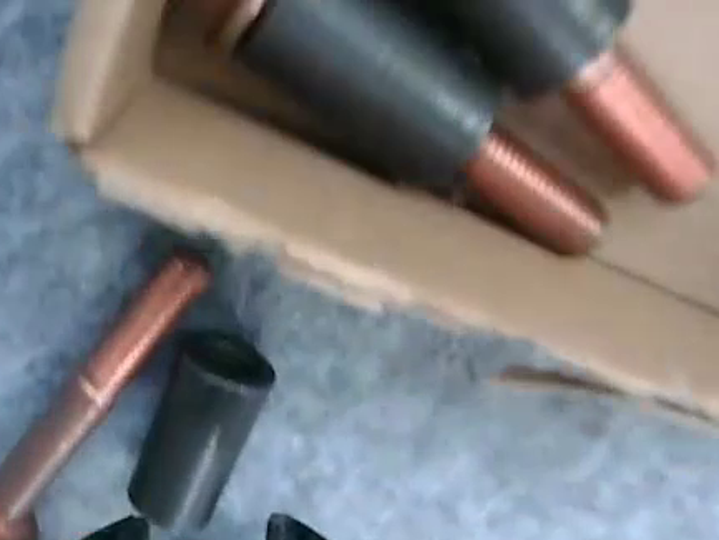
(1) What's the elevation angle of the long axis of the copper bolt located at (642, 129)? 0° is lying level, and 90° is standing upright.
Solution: 4°
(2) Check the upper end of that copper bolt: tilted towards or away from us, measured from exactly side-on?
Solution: Towards
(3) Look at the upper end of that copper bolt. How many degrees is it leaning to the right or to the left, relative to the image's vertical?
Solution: Left by 38°
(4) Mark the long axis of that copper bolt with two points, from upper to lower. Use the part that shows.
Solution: (590, 63) and (695, 197)
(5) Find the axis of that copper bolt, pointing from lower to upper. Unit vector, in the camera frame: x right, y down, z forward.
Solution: [-0.67, -0.59, -0.44]
